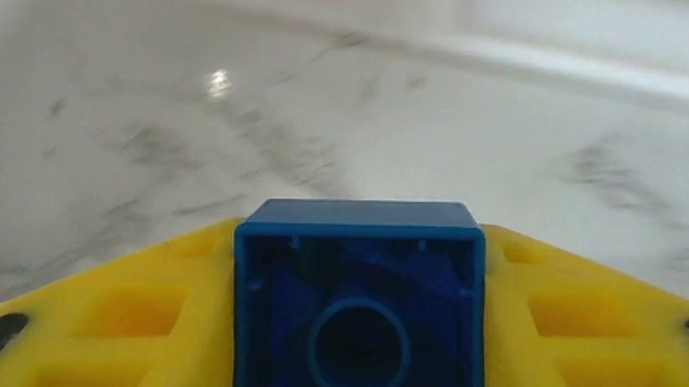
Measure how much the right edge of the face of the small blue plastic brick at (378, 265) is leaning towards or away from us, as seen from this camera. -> towards us by 5 degrees
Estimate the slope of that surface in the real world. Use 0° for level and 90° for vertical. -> 12 degrees
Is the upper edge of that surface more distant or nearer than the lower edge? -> nearer
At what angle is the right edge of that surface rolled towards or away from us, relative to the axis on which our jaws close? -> towards us by 6 degrees
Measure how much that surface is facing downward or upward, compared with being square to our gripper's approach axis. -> upward by 27 degrees
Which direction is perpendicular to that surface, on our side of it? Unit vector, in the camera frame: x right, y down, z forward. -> x=-0.13, y=0.22, z=-0.97
